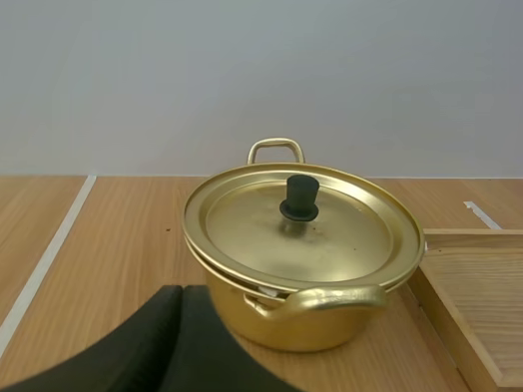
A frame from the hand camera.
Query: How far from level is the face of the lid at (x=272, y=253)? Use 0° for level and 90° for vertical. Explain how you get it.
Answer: Normal (right, down, forward): (0.05, -0.89, -0.46)
Up: (0.06, -0.87, -0.49)
Result: 3 degrees
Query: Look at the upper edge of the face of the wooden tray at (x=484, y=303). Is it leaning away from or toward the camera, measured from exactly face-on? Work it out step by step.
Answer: Normal (right, down, forward): (0.06, -0.86, -0.50)
Result: away from the camera
